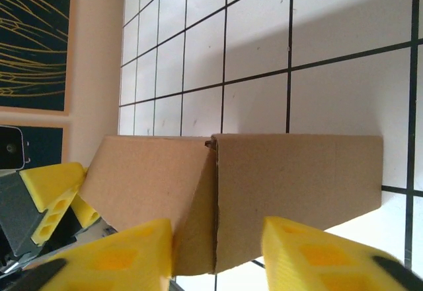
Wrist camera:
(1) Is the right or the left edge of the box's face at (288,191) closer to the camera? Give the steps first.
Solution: Normal (right, down, forward): (0.62, 0.00, -0.79)
Result: The left edge.
